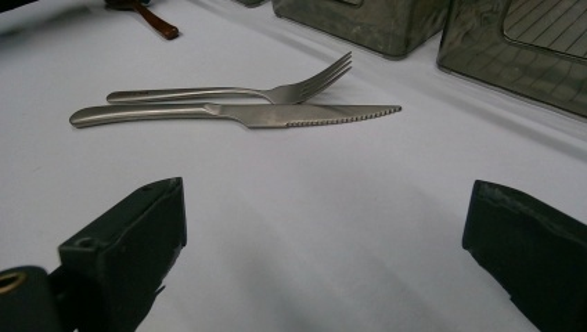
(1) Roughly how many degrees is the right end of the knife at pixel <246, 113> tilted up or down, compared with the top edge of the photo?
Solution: Down by 1°.
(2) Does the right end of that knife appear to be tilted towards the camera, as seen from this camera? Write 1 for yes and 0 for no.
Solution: 1
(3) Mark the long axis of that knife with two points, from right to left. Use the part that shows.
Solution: <400, 117> and <68, 110>
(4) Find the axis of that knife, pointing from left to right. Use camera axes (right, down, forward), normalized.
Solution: [0.98, 0.05, -0.18]
